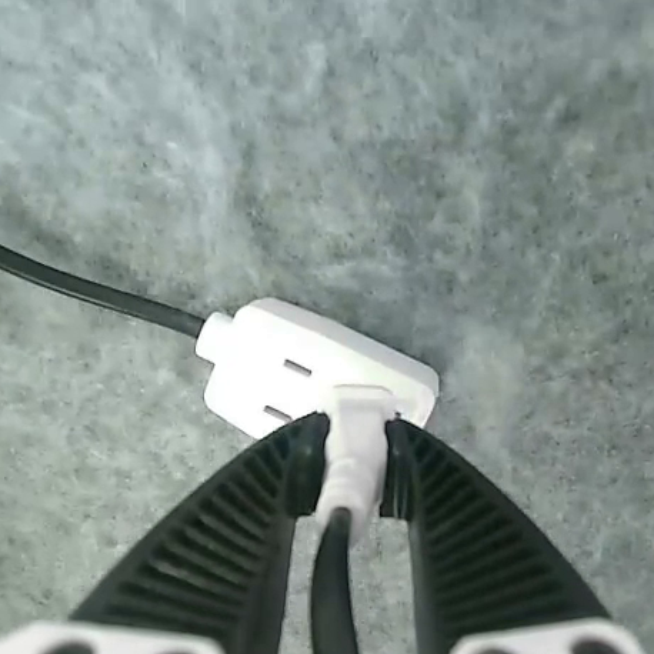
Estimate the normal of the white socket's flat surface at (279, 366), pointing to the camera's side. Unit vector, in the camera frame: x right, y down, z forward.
x=-0.27, y=0.18, z=-0.95

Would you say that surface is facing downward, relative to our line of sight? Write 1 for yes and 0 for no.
1

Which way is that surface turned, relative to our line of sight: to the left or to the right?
Left.

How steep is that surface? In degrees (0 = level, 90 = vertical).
3 deg.

